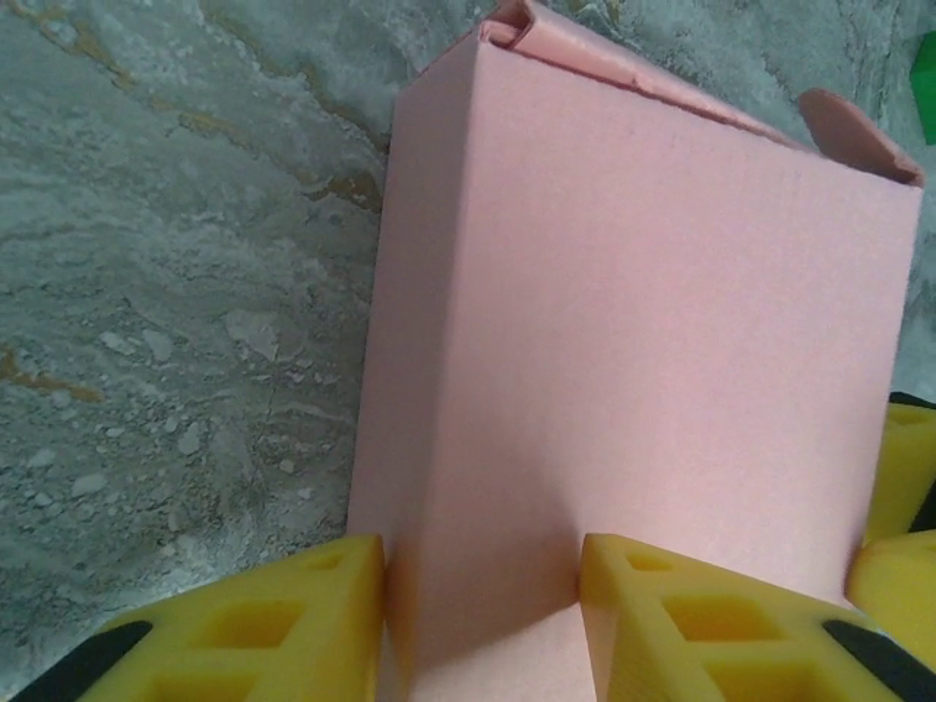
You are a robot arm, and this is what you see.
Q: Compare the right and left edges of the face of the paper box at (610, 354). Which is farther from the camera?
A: right
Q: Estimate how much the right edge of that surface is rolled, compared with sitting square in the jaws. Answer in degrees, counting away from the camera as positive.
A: 26
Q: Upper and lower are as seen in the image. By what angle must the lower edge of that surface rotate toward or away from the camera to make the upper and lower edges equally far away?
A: turn it toward the camera by 7 degrees
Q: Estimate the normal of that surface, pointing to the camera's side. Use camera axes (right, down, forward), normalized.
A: (0.42, 0.09, -0.90)
